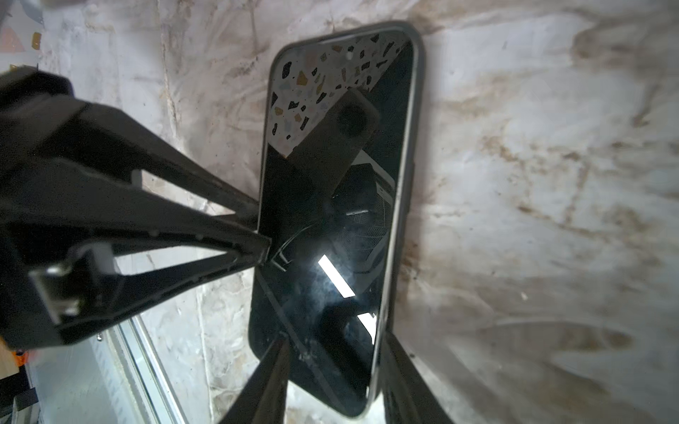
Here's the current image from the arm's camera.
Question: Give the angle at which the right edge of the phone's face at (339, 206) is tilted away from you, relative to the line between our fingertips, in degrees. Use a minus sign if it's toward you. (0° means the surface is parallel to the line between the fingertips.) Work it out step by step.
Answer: Normal (right, down, forward): (-0.46, 0.03, -0.89)
Line between the fingertips: (1.00, 0.00, 0.03)
Result: -29

